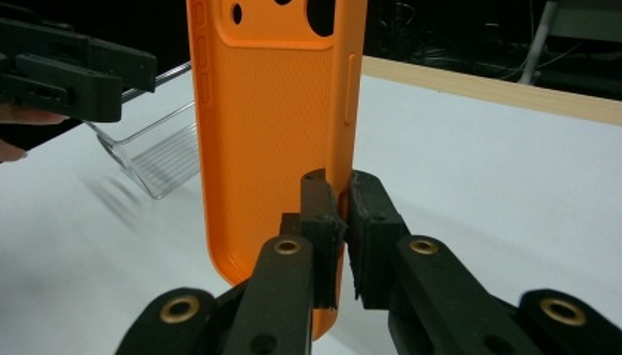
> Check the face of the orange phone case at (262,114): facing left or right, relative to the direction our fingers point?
left
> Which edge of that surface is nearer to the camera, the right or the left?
the right edge
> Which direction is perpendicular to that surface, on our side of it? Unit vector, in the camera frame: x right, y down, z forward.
x=-0.57, y=0.25, z=-0.79
